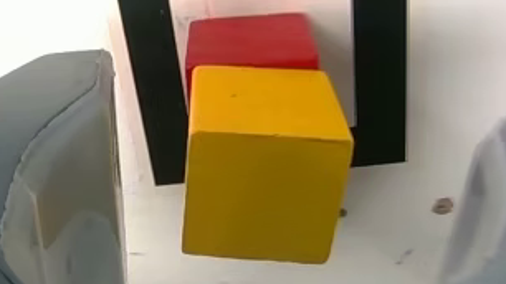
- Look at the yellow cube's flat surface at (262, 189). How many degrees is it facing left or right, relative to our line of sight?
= Right by 3°
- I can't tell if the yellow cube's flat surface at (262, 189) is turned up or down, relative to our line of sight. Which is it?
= Down
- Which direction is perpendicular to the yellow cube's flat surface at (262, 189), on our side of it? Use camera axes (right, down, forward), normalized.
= x=0.03, y=0.51, z=-0.86
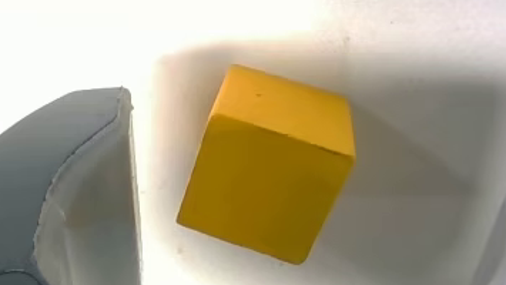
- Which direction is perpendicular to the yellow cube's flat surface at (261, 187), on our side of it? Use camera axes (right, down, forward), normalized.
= x=-0.11, y=0.42, z=-0.90
